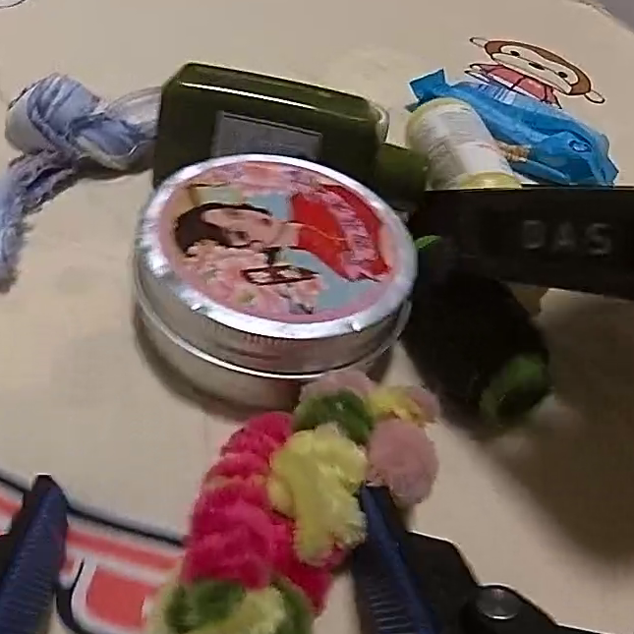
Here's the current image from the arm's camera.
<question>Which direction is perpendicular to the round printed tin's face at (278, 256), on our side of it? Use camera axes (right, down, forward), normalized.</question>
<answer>[0.20, -0.63, -0.75]</answer>
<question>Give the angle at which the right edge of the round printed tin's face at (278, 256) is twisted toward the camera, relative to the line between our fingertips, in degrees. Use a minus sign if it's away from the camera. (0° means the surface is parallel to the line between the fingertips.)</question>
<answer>-3</answer>
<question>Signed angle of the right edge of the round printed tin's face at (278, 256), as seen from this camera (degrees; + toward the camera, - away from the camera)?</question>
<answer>-12</answer>
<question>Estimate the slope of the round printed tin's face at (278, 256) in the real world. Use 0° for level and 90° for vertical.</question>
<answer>4°</answer>
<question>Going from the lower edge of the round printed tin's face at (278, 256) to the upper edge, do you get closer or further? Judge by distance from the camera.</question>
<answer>Further</answer>
